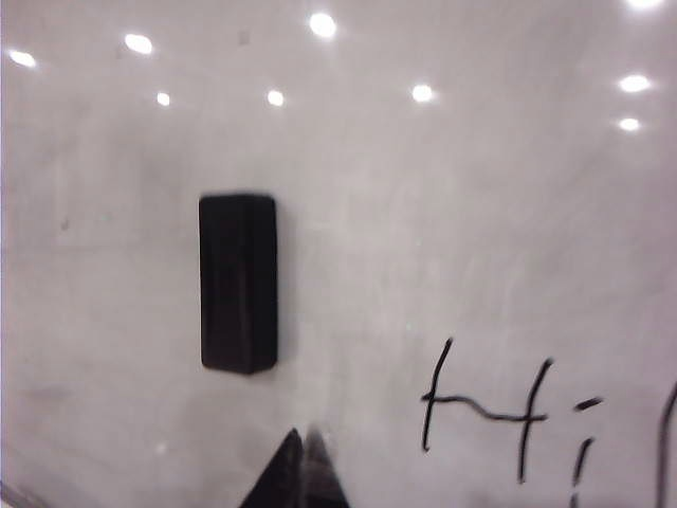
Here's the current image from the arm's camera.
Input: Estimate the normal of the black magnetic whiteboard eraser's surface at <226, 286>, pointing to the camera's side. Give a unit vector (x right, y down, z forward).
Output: [-0.51, 0.10, -0.86]
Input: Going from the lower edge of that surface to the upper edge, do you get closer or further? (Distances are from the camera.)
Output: Closer.
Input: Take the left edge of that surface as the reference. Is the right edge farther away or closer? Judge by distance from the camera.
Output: Closer.
